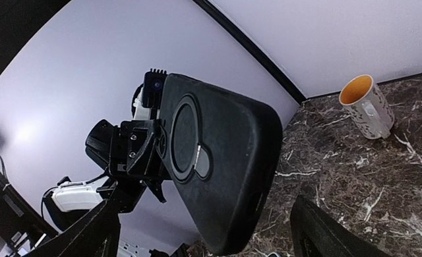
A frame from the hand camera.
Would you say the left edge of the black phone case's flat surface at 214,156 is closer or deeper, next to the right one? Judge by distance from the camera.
Deeper
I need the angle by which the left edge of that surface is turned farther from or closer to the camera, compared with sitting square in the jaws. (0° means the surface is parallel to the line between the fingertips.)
Farther from the camera by 65 degrees
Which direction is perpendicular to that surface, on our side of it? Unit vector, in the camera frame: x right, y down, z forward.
(-0.90, -0.08, -0.44)
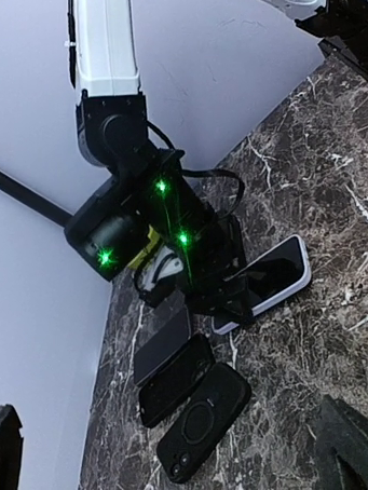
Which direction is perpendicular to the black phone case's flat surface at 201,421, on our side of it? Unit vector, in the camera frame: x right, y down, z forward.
(-0.75, -0.49, -0.44)
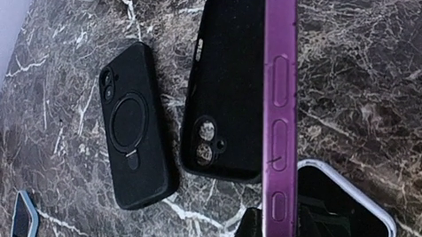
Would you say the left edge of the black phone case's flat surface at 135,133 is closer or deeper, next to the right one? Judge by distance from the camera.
Deeper
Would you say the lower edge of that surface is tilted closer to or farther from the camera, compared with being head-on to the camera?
Closer to the camera
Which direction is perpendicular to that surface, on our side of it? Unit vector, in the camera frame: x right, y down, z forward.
(-0.59, -0.17, -0.79)
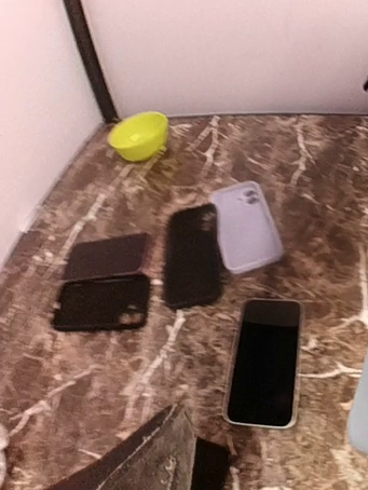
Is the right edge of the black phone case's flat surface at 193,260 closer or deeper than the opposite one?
Closer
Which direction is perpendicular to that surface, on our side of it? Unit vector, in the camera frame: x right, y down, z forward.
(-0.34, -0.60, -0.72)
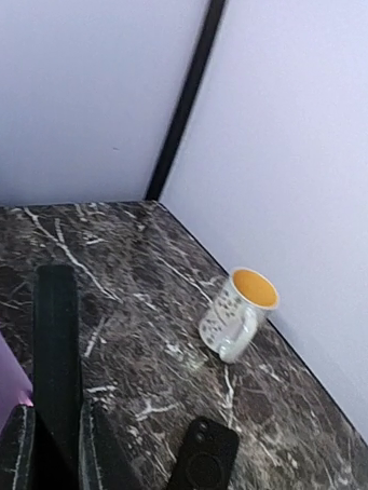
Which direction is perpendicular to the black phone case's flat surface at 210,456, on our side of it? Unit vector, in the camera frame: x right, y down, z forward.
(0.37, -0.77, -0.51)
